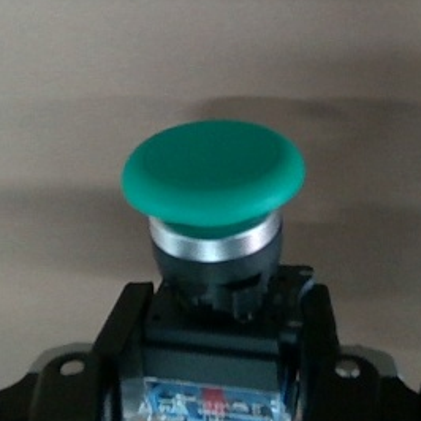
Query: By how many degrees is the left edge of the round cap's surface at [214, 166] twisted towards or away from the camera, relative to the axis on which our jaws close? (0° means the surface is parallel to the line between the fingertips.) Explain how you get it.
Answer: Normal (right, down, forward): x=-0.05, y=-0.77, z=-0.63
Line between the fingertips: x=1.00, y=-0.01, z=-0.09
Result: Towards by 1 deg.
